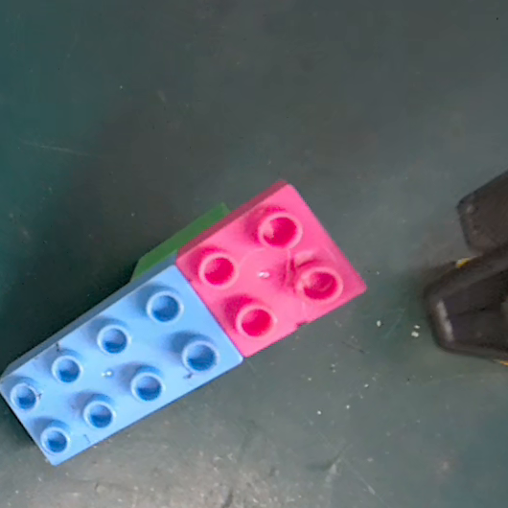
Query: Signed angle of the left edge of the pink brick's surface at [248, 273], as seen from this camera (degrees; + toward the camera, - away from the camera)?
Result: 15
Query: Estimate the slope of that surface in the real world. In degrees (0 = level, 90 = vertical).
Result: 25°
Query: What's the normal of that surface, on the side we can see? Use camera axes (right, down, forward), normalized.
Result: (0.26, 0.00, -0.97)
